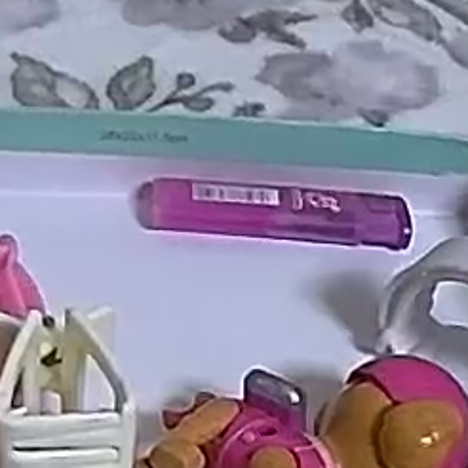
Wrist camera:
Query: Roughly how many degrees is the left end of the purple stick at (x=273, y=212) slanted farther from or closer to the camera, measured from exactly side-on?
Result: 7 degrees closer to the camera.
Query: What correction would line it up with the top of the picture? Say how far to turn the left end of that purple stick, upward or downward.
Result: Turn it 4 degrees downward.
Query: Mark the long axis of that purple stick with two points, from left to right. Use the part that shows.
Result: (x=133, y=204) and (x=413, y=223)
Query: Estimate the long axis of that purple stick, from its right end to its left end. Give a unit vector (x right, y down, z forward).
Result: [-0.99, -0.06, -0.09]
